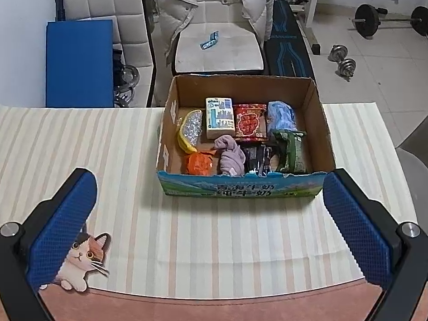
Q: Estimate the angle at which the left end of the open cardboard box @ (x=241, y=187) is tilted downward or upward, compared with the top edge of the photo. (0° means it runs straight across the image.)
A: 0°
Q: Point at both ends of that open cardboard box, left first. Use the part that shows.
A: (x=156, y=184) and (x=326, y=184)
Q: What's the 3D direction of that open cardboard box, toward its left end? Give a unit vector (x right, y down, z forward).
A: x=-1.00, y=-0.02, z=0.02
